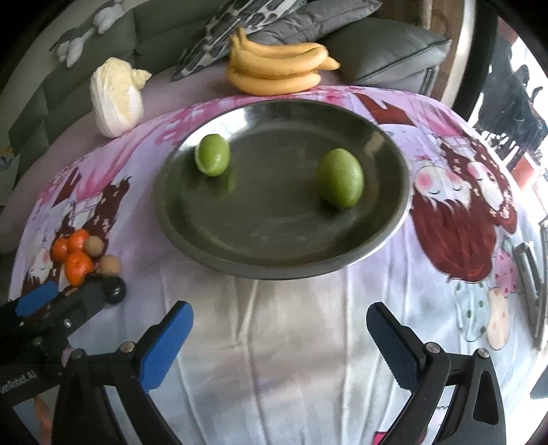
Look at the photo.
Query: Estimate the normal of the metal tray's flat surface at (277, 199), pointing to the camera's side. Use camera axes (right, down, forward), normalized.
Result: [-0.09, -0.54, -0.84]
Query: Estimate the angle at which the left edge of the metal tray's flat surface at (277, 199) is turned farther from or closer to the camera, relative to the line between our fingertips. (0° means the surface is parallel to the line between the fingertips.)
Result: 4° farther.
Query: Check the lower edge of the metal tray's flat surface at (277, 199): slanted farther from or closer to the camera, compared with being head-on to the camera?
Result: Closer.
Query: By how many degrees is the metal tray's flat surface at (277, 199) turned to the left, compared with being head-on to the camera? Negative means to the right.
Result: 5
